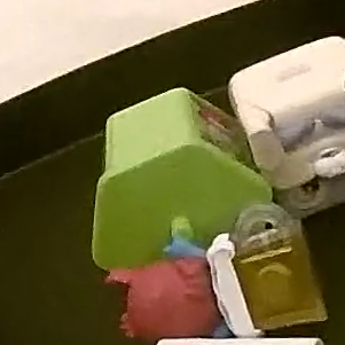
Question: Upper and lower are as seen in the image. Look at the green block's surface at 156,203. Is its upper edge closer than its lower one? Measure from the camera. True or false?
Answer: true

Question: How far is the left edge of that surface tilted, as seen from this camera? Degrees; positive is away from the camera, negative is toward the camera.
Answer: -1

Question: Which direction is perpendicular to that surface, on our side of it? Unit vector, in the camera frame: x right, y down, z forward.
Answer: [0.02, 0.44, -0.90]

